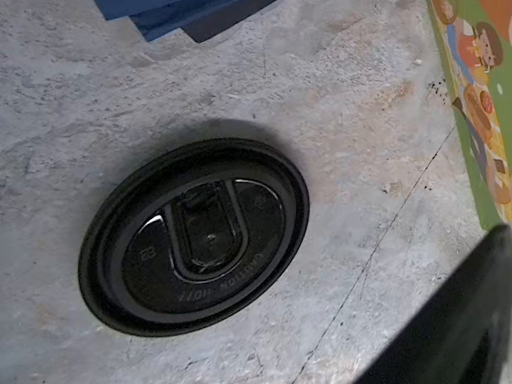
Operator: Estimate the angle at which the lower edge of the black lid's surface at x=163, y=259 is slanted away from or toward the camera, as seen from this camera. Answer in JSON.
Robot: {"direction": "away", "degrees": 16}
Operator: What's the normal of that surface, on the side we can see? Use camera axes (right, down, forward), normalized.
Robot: (0.16, 0.22, -0.96)
